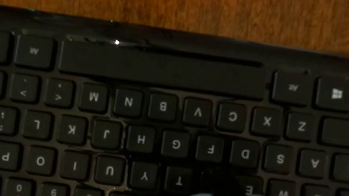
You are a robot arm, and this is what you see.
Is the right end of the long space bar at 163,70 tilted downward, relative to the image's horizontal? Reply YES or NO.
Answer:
YES
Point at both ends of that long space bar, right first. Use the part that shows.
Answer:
266,85 and 60,55
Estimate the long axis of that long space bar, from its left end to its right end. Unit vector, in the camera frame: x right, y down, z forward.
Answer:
[0.99, 0.14, 0.03]
